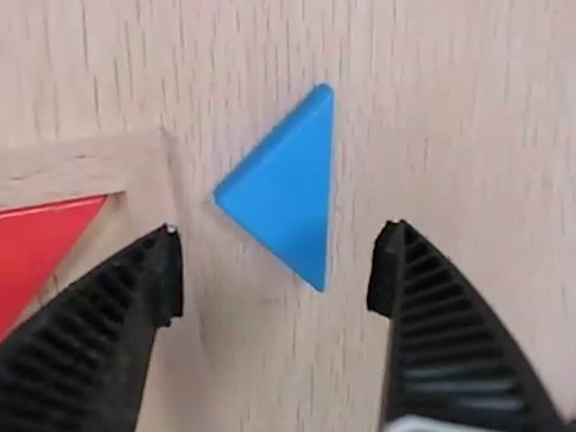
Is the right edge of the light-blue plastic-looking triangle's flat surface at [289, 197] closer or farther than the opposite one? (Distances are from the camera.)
Farther

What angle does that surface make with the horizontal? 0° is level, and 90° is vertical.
3 degrees

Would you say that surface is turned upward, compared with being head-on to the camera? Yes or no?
No

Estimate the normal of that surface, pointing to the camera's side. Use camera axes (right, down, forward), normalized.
[0.28, 0.41, -0.87]

